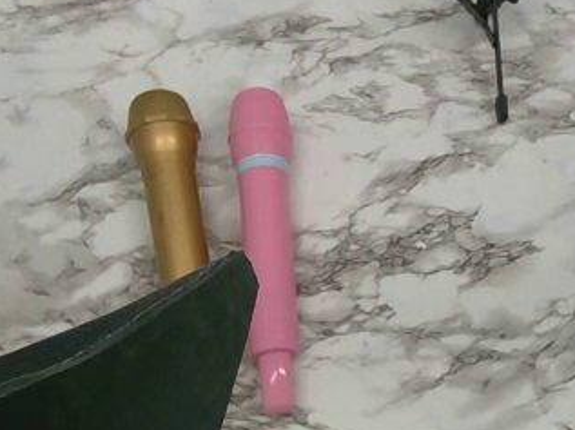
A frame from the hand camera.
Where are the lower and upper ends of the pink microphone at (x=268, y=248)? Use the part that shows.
(x=281, y=413) and (x=257, y=87)
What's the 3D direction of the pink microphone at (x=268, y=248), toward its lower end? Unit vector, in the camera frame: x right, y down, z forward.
(0.08, 0.90, -0.43)
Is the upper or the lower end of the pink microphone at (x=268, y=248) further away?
Upper
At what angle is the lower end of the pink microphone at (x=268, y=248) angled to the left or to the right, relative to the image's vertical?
4° right
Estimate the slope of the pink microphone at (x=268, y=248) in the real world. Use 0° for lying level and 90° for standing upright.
4°
